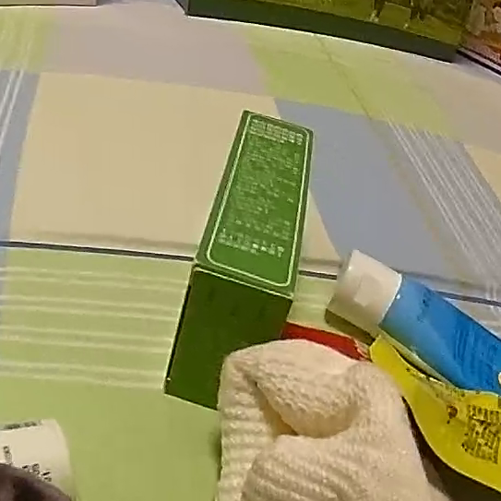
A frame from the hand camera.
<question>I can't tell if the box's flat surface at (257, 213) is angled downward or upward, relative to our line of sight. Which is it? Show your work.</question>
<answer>Normal (right, down, forward): [0.27, -0.77, -0.58]
Result: Up</answer>
